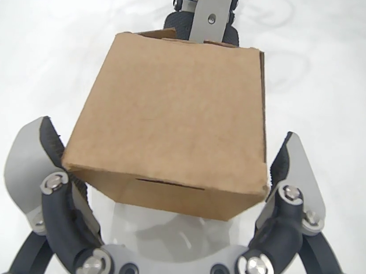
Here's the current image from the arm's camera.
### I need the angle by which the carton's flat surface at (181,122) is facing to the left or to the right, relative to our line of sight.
right by 2°

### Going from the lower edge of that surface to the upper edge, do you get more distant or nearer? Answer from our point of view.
more distant

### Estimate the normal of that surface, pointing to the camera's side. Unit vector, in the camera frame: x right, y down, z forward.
[0.04, -0.46, -0.89]

